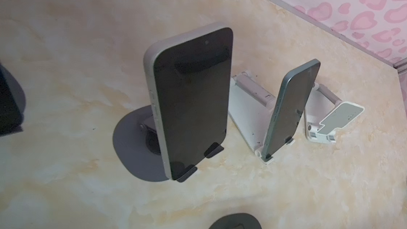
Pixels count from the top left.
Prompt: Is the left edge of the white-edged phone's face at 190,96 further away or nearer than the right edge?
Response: nearer

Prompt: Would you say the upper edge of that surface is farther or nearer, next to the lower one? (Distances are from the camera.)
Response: nearer

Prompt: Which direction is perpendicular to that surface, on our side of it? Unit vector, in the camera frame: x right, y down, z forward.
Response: x=0.70, y=0.53, z=-0.48

